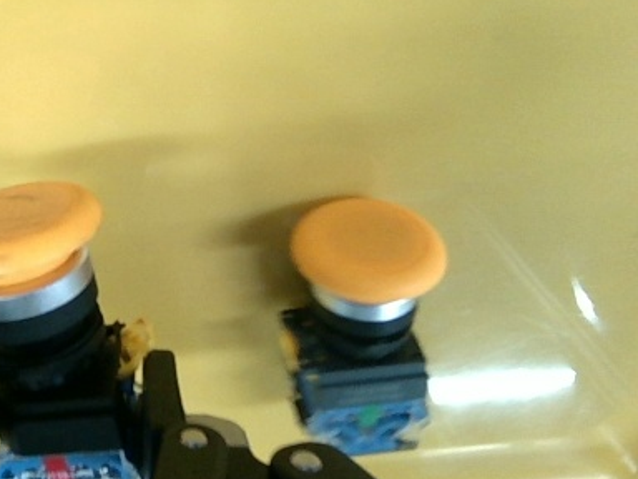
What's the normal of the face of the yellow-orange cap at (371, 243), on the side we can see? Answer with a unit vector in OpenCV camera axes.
[0.09, -0.63, -0.77]
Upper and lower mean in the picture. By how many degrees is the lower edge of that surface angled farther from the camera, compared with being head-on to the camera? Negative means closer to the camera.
-39
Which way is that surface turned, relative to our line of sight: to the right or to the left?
To the right.
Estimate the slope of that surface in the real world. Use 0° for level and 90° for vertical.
75°.
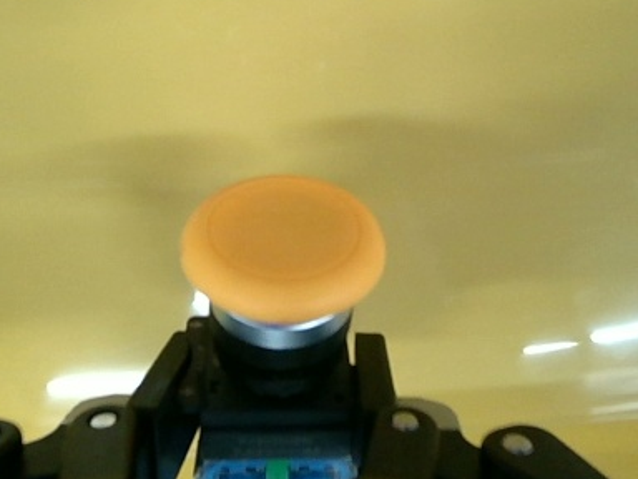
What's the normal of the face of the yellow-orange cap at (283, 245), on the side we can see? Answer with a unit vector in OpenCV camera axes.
[-0.04, -0.64, -0.77]
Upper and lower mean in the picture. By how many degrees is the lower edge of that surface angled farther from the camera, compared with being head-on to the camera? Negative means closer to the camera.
-40
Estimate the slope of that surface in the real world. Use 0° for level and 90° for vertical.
77°.
